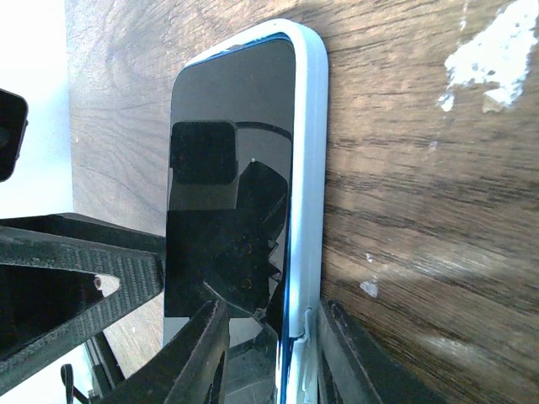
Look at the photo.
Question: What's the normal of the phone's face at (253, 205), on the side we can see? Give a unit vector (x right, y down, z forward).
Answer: x=-0.70, y=0.03, z=-0.71

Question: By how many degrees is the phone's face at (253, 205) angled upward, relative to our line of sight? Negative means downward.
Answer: -3

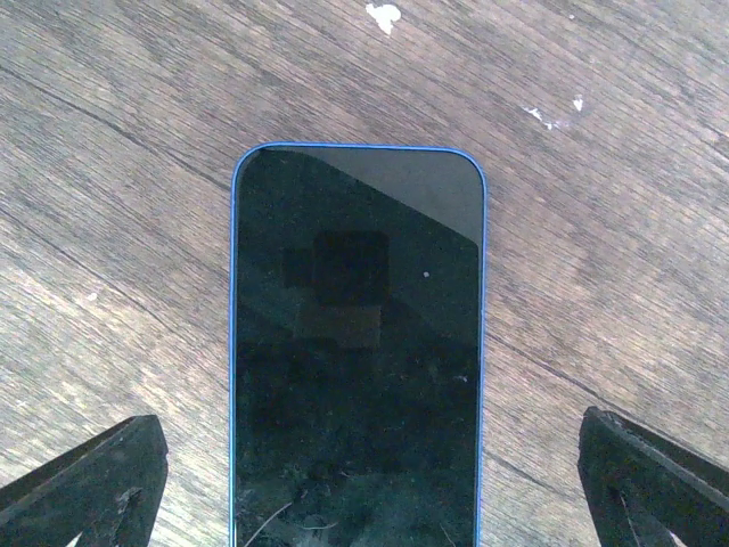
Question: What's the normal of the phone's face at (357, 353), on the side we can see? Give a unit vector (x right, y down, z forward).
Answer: x=0.04, y=0.02, z=-1.00

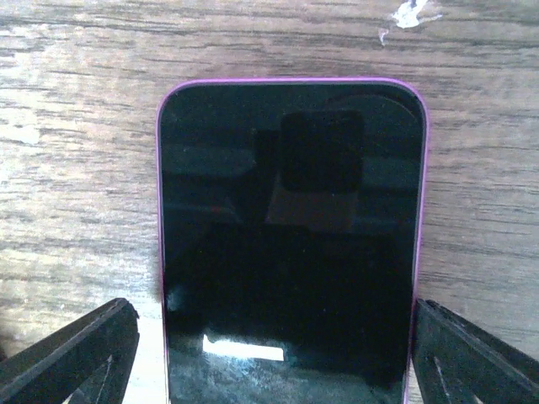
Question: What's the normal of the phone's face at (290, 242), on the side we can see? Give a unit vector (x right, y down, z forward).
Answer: x=-0.11, y=0.15, z=-0.98

